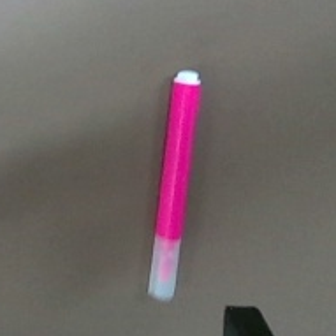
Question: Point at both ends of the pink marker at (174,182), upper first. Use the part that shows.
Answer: (188,70) and (159,300)

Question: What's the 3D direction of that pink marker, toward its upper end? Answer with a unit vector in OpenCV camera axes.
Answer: [0.12, -0.95, -0.29]

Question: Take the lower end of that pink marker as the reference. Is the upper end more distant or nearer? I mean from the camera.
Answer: Nearer.

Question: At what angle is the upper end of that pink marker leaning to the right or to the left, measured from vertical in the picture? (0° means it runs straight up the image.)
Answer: To the right by 7°.

